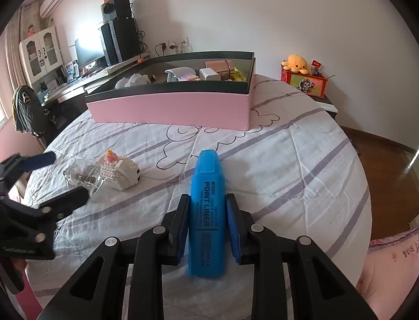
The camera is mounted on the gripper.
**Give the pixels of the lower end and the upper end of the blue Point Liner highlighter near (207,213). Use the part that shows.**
(206,276) and (208,150)

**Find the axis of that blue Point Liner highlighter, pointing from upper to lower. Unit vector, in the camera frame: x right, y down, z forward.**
(0.00, 0.79, -0.61)

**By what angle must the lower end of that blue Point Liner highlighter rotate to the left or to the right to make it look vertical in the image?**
Turn it right by 1°.

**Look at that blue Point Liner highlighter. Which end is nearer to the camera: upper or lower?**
Lower.

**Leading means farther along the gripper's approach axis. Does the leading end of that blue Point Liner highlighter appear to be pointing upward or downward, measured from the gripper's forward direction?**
Up.

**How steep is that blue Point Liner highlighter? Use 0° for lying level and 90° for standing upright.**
7°.

